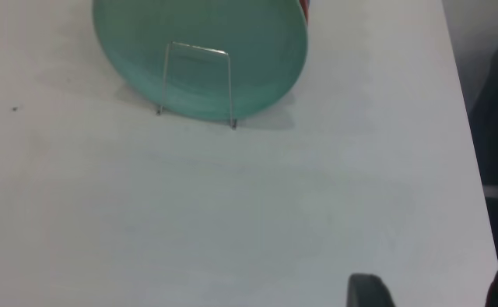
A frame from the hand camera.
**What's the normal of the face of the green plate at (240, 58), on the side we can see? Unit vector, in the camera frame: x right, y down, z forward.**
x=-0.08, y=0.33, z=-0.94

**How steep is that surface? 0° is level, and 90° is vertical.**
56°

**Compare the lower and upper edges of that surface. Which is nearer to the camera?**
upper

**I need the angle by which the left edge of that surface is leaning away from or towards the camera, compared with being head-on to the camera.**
away by 5°

